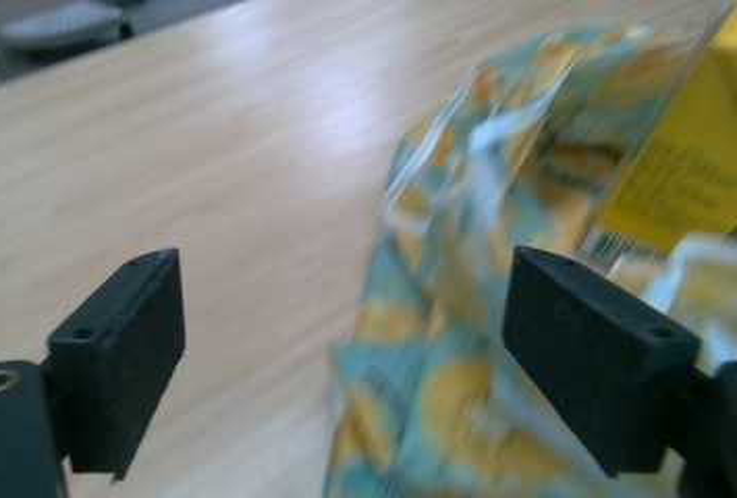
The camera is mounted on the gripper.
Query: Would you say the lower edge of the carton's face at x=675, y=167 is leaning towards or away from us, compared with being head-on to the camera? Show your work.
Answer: Normal (right, down, forward): [-0.55, 0.63, -0.56]
Result: Away.
